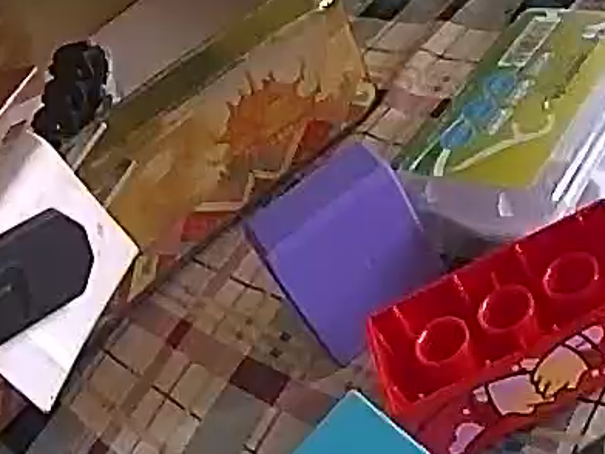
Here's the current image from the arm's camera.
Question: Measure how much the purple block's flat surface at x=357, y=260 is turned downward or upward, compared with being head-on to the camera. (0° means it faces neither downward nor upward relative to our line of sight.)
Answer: Downward by 26 degrees.

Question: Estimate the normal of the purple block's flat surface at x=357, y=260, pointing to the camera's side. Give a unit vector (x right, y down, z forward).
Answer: [0.32, 0.39, -0.86]

